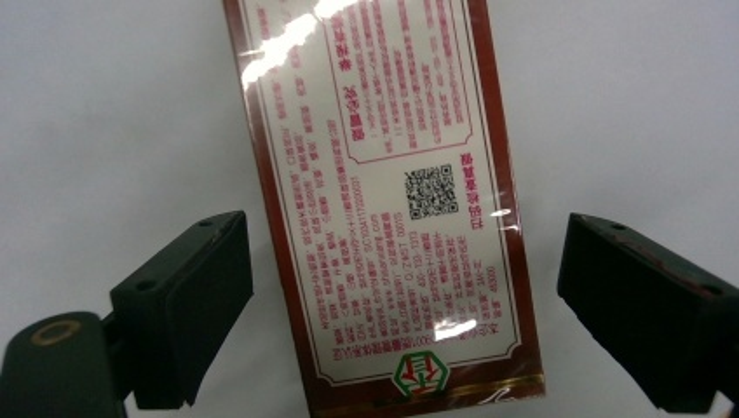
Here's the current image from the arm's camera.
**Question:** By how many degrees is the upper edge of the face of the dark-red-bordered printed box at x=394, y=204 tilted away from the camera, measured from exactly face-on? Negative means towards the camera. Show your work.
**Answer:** Normal (right, down, forward): (-0.02, 0.07, -1.00)
Result: -3

